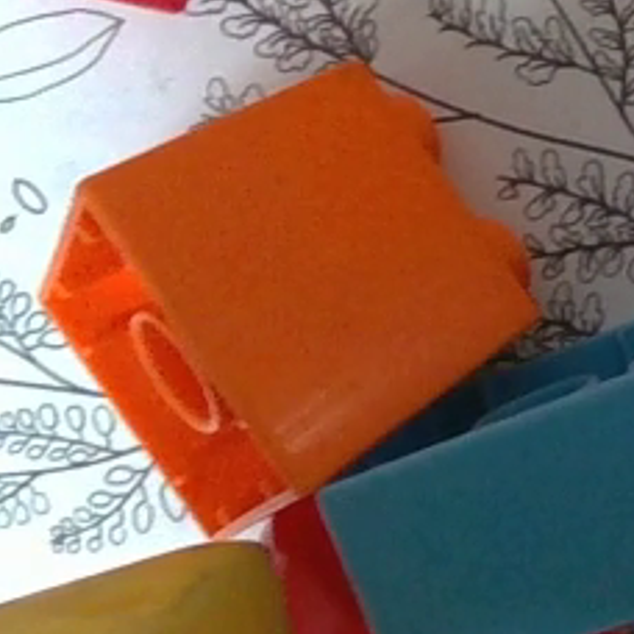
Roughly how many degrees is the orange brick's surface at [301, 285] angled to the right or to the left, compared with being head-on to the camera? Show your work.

Normal (right, down, forward): (0.32, -0.22, -0.92)
Result: 19° to the right

